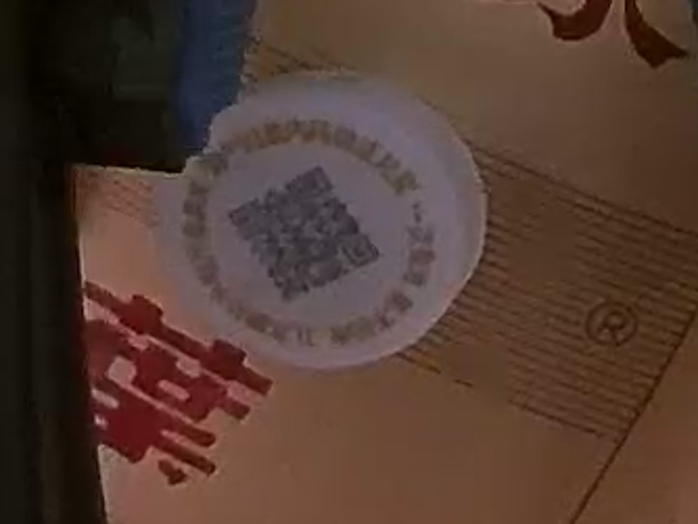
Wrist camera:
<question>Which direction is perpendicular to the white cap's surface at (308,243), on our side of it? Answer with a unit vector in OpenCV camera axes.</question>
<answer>[-0.21, 0.26, -0.94]</answer>
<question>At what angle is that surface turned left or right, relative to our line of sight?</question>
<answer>15° left</answer>
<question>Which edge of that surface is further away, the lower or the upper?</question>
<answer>lower</answer>
